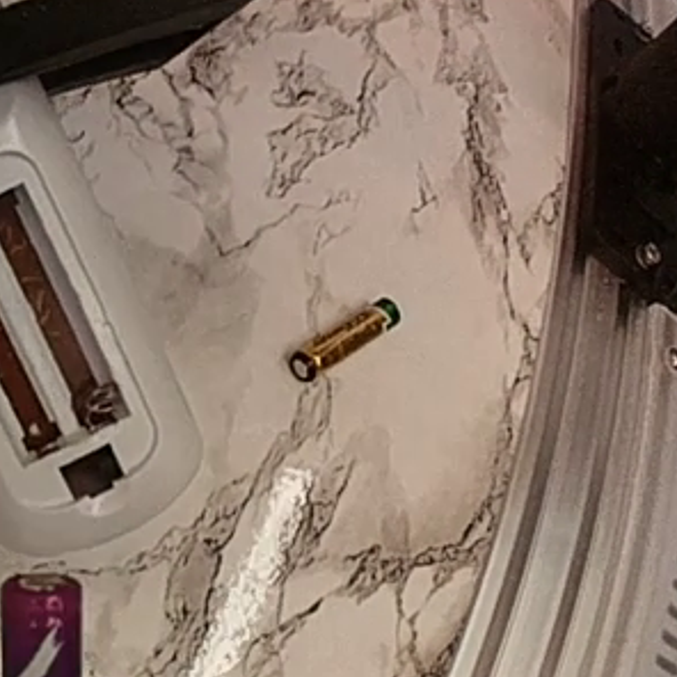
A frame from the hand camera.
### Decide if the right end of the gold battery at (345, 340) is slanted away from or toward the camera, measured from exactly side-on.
Away

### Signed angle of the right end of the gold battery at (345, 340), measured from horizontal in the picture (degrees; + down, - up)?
-32

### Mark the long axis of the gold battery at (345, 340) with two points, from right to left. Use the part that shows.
(397, 307) and (293, 372)

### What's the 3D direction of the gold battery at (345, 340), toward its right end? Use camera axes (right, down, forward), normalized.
[0.70, -0.42, 0.57]

